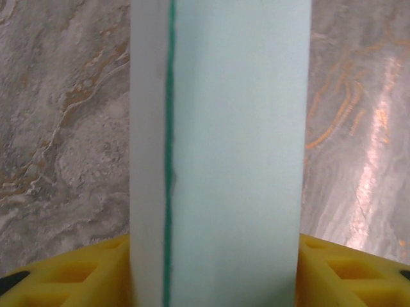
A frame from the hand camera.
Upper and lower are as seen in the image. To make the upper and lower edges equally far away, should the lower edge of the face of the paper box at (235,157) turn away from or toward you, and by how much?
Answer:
Turn it 3° toward me.
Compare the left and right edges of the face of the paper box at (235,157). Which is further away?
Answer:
The right edge.
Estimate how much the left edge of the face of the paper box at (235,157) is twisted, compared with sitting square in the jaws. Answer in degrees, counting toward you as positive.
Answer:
11
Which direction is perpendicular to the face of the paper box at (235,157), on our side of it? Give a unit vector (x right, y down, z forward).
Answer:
(0.17, 0.04, -0.98)
